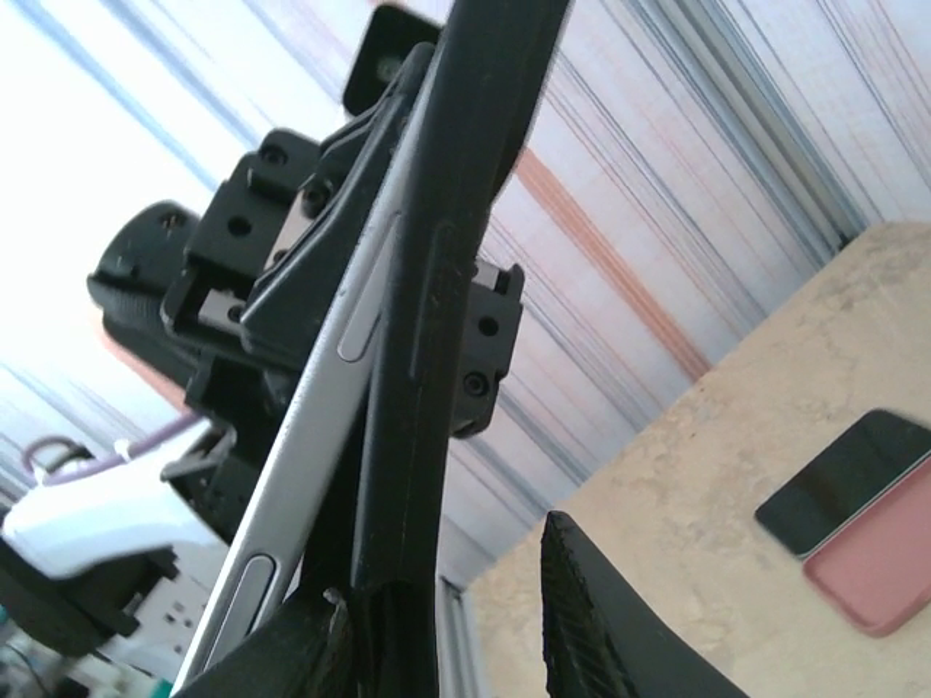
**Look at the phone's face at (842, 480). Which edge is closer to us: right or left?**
right

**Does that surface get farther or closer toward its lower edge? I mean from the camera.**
closer

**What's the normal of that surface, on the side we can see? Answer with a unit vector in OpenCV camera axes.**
(-0.69, -0.68, -0.25)

